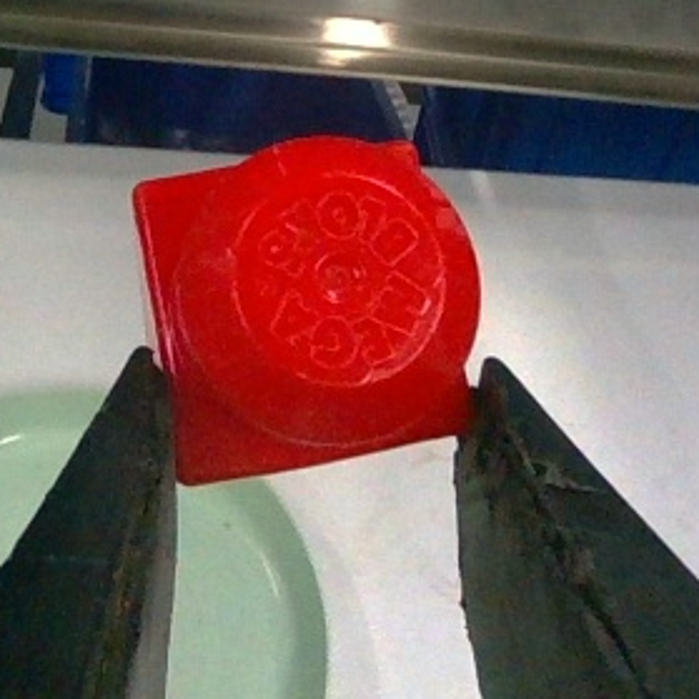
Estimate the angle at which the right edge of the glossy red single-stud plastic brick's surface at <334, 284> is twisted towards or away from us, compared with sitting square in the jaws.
9 deg away.
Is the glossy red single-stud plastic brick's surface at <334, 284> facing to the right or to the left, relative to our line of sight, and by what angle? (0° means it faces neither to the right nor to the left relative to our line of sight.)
16 deg right.
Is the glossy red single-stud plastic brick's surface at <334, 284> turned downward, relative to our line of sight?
No.
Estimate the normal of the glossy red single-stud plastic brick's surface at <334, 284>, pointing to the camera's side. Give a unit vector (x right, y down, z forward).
x=0.27, y=-0.29, z=-0.92
